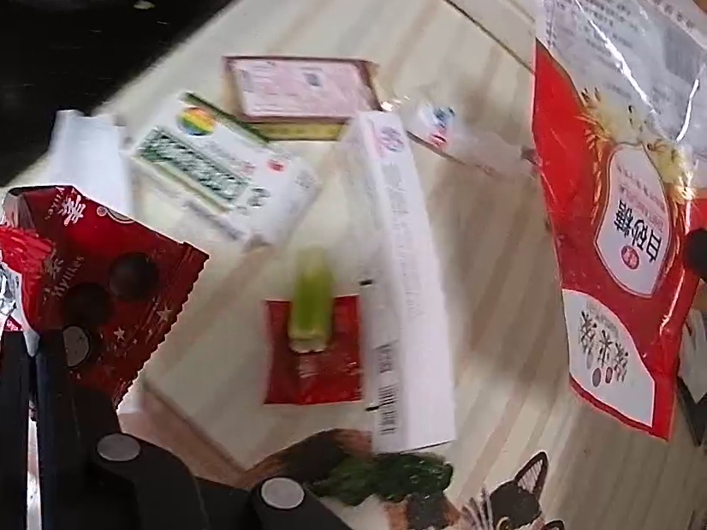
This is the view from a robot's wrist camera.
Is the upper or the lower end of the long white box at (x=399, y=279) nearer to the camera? Lower
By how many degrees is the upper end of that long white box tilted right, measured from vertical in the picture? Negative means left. -8
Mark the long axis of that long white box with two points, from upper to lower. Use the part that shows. (x=363, y=112) and (x=411, y=450)
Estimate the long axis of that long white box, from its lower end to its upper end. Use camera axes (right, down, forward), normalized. [-0.14, -0.93, 0.33]
